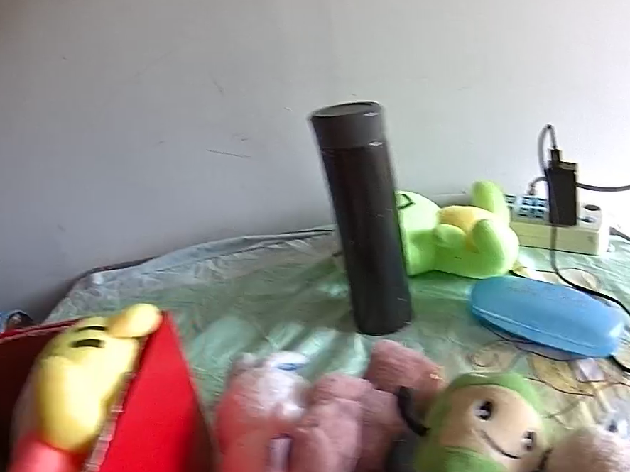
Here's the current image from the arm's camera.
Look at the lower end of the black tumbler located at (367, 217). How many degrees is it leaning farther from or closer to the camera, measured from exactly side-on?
23° farther from the camera
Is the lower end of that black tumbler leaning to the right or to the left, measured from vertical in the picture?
to the right
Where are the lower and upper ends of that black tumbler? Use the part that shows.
(382, 333) and (346, 103)
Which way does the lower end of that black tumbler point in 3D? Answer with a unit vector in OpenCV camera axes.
(0.17, 0.91, 0.38)
